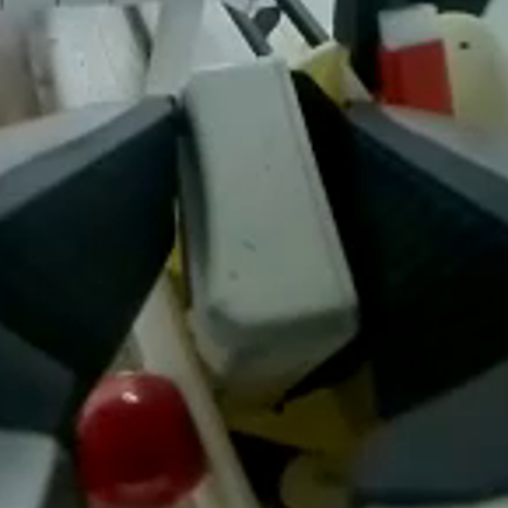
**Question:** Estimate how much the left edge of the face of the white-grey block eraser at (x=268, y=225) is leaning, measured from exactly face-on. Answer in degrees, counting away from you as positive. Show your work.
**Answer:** Normal (right, down, forward): (0.06, -0.18, -0.98)
Result: -4

